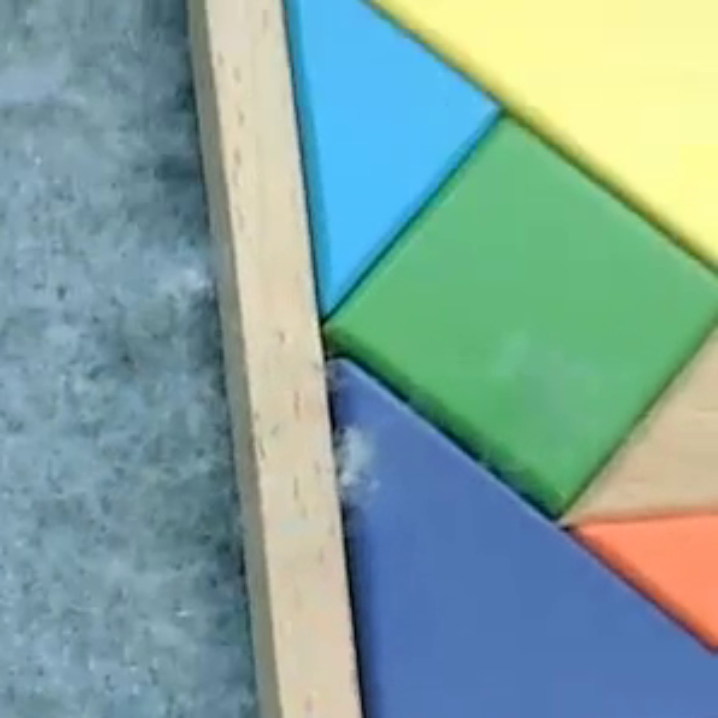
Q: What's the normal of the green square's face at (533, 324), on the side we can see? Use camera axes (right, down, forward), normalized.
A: [0.31, -0.27, -0.91]
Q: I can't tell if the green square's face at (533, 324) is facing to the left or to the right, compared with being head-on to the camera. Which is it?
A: right
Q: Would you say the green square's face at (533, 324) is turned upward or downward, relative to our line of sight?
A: up
